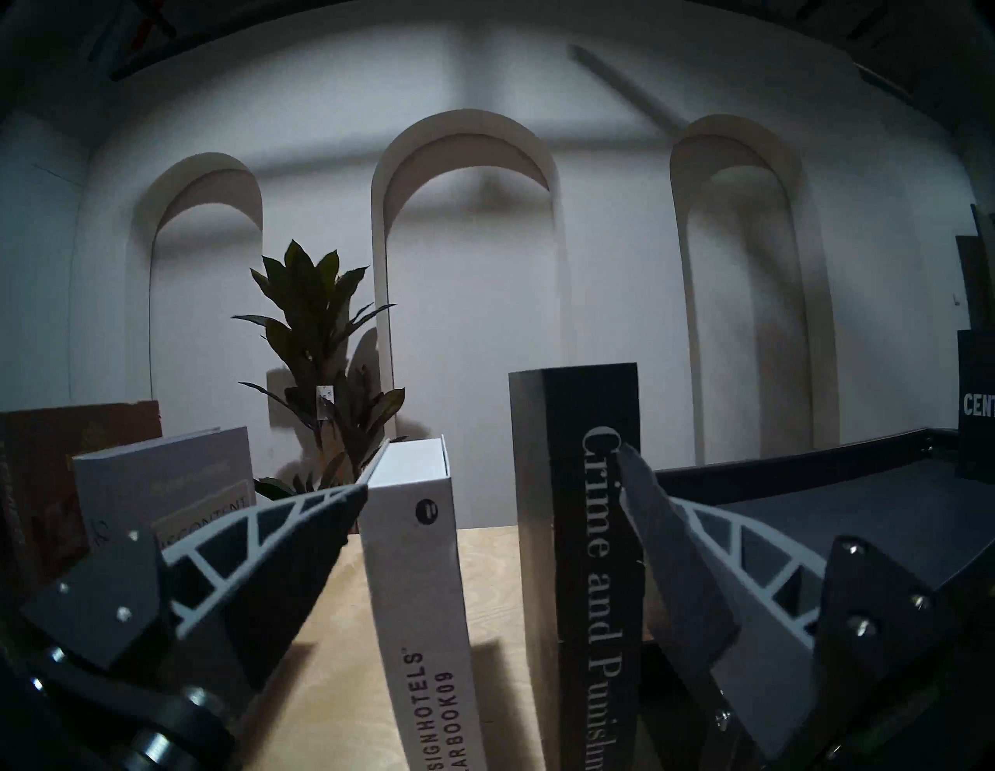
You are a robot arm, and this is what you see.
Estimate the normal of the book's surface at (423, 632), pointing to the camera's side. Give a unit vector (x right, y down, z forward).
[0.18, 0.00, -0.98]

